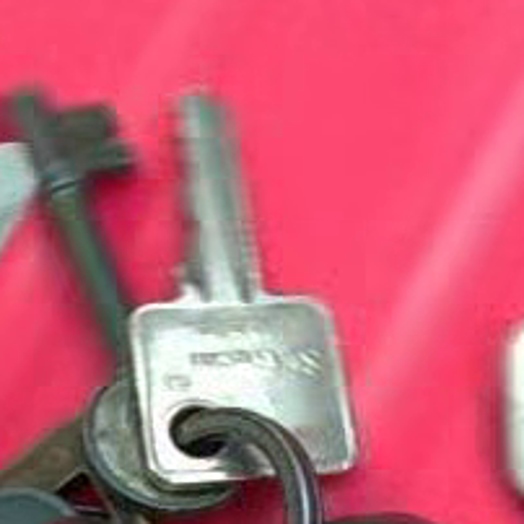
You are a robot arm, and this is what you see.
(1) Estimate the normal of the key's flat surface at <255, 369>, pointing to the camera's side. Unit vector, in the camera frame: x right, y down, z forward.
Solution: x=0.18, y=-0.51, z=-0.84
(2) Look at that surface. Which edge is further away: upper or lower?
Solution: the upper edge
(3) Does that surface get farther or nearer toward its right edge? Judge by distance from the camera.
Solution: farther
